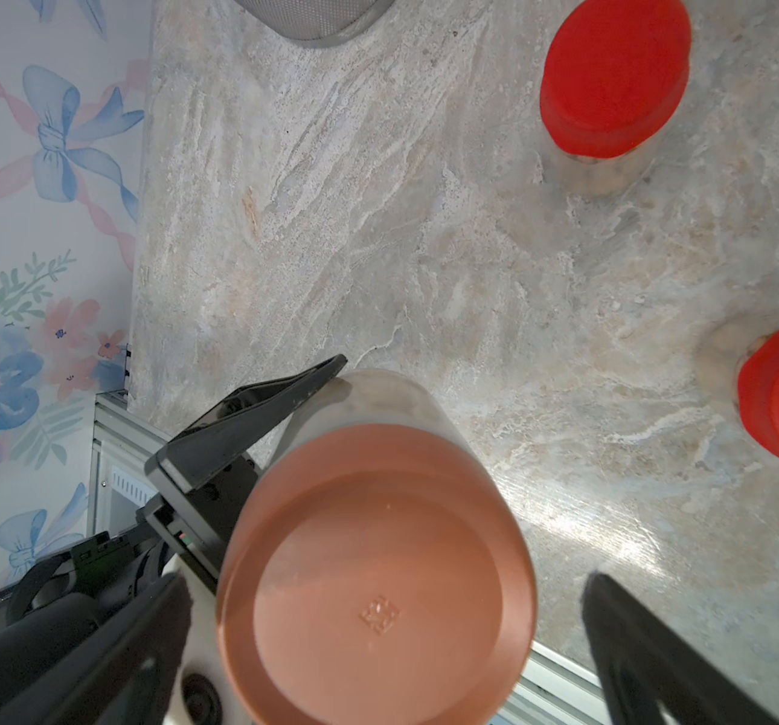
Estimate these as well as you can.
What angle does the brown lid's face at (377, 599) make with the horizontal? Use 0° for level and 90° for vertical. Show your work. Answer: Normal (right, down, forward): (0.06, 0.14, -0.99)
Up: (-0.44, 0.10, -0.89)
Result: 29°
